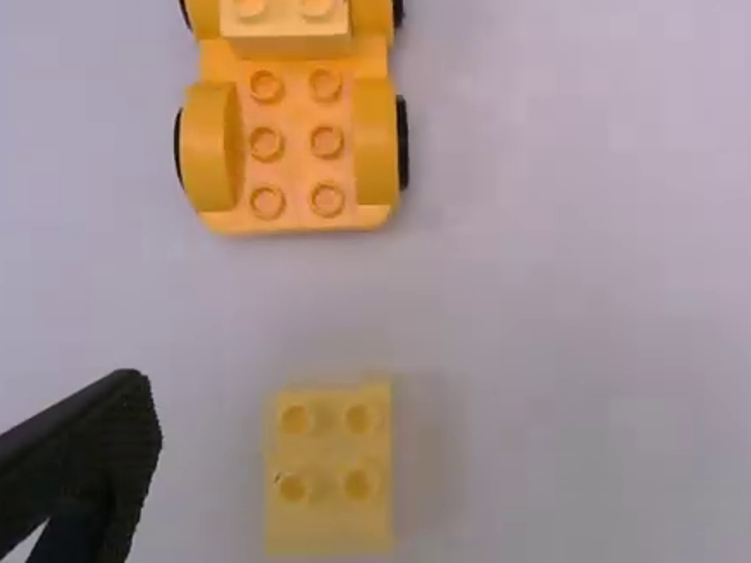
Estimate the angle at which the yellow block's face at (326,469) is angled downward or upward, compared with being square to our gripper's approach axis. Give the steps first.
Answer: Normal (right, down, forward): x=-0.04, y=-0.02, z=-1.00
Fingers: x=0.13, y=-0.59, z=0.80
Result: 37° up
